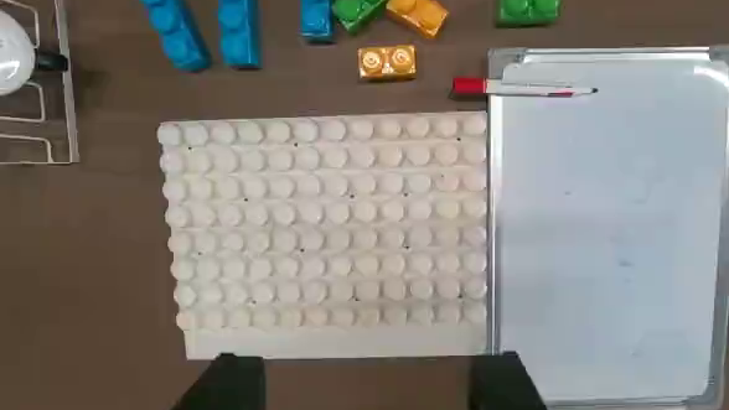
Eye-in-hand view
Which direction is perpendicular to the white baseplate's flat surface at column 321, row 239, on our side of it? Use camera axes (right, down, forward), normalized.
[-0.10, 0.13, -0.99]
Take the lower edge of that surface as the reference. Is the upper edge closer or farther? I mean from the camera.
closer
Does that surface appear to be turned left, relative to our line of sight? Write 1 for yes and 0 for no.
1
